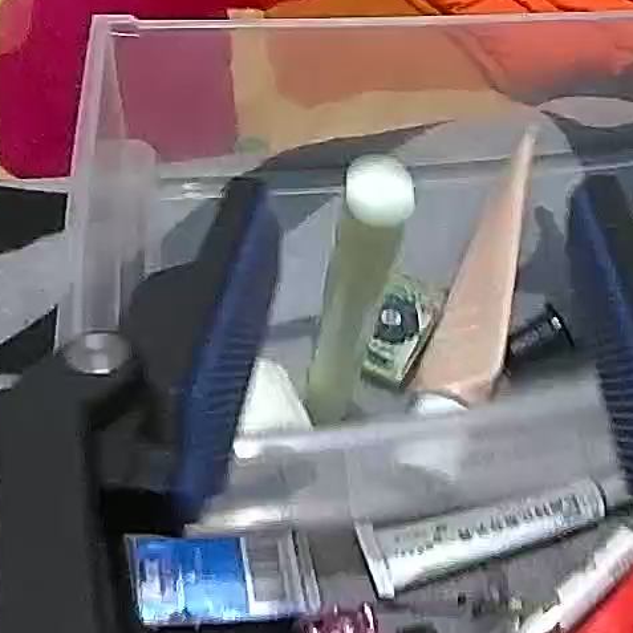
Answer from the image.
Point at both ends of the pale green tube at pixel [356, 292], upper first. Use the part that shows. [391, 158] and [321, 424]
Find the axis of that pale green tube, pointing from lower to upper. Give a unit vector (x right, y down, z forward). [0.12, -0.57, -0.81]
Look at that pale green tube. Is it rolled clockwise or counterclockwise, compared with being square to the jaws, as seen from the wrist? Clockwise.
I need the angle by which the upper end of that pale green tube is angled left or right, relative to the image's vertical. 15° right.
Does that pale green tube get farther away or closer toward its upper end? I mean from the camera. Closer.
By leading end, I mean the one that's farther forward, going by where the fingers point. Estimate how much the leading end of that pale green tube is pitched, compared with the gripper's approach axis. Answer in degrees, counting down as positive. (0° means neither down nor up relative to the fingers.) 74
